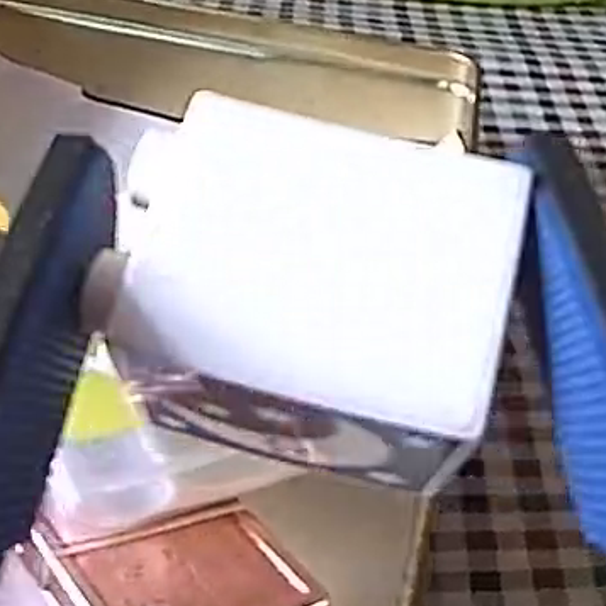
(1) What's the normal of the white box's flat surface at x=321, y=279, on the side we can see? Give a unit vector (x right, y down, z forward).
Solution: (0.00, -0.35, -0.94)
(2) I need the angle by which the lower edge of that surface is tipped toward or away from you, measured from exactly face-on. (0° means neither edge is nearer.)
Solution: 22° toward me
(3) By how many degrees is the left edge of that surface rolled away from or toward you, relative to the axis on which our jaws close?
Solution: 1° away from me
